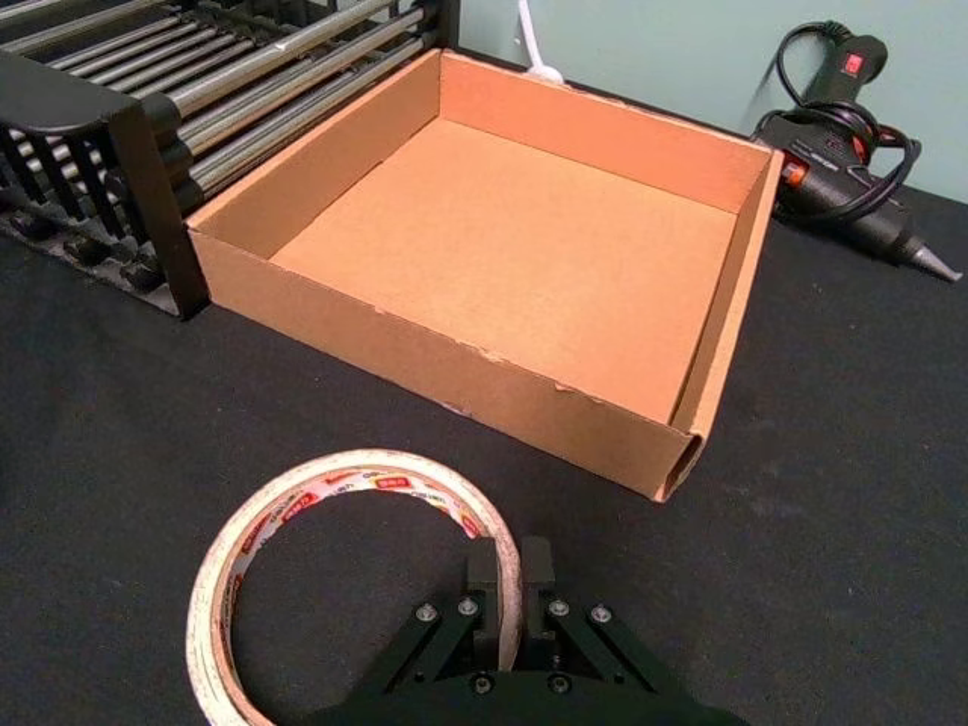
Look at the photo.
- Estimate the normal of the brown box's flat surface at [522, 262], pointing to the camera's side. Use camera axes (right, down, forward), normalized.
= (0.07, -0.66, -0.75)
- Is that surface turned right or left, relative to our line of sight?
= right
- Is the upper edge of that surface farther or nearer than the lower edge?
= farther
